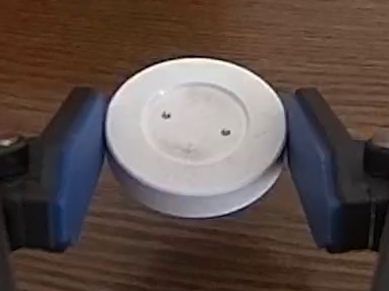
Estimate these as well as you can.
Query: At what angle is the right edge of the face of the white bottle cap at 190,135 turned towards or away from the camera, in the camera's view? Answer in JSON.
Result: {"direction": "away", "degrees": 3}
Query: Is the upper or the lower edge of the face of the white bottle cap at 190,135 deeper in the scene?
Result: the upper edge
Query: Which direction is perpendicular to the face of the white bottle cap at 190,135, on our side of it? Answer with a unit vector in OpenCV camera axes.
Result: x=0.04, y=-0.67, z=-0.74
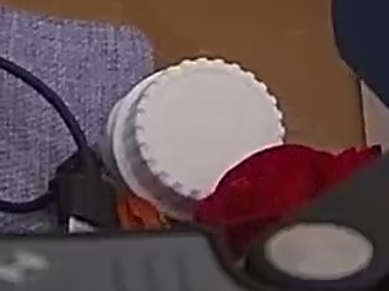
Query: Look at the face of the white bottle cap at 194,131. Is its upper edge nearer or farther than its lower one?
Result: farther
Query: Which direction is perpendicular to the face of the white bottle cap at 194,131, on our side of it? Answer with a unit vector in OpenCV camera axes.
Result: x=0.25, y=-0.40, z=-0.88
